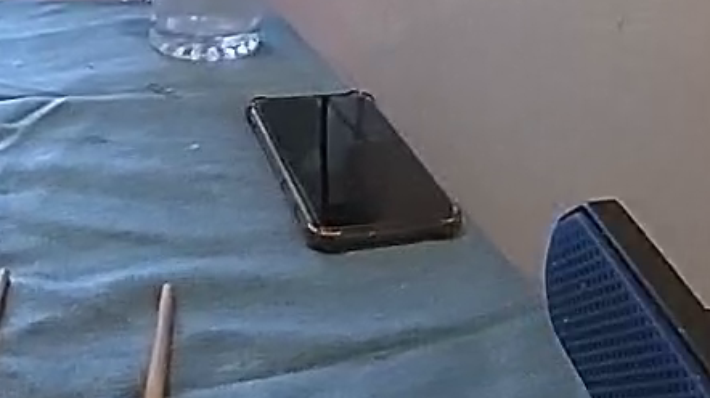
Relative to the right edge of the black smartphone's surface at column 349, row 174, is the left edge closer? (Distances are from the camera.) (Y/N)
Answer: Y
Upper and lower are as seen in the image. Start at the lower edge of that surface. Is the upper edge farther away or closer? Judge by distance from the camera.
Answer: Farther away
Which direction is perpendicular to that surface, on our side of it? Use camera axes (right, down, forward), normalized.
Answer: x=0.08, y=-0.86, z=-0.50
